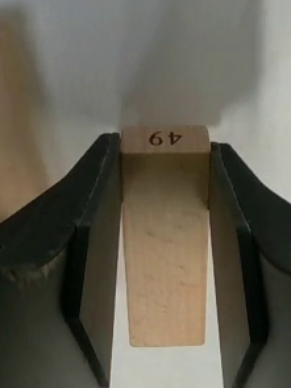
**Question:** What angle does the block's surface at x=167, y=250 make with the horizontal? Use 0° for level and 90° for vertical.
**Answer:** 2 deg

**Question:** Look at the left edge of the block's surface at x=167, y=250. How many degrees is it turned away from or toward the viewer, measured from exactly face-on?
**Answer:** Toward by 4 deg

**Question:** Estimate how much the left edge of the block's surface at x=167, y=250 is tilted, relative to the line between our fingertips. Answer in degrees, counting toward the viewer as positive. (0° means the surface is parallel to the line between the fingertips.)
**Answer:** 2

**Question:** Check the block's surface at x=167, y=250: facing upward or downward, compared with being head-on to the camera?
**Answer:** Down

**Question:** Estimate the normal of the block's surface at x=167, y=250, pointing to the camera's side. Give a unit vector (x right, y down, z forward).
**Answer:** (0.01, 0.61, -0.79)

